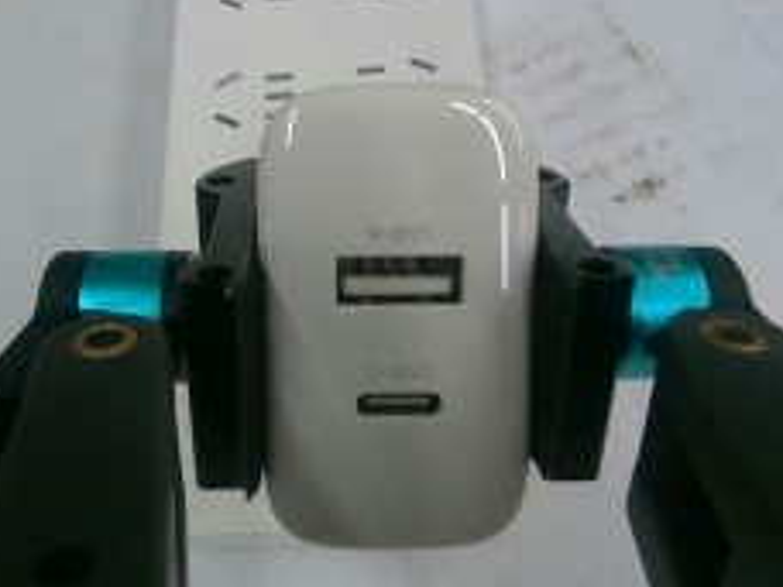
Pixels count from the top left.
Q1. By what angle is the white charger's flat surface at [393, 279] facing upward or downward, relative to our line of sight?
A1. Down by 2°

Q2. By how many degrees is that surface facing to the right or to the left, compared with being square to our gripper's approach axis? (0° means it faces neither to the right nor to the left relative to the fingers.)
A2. Left by 2°

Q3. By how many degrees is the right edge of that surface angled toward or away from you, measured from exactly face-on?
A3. Away by 4°

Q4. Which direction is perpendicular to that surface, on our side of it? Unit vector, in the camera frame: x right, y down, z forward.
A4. [0.07, 0.06, -1.00]

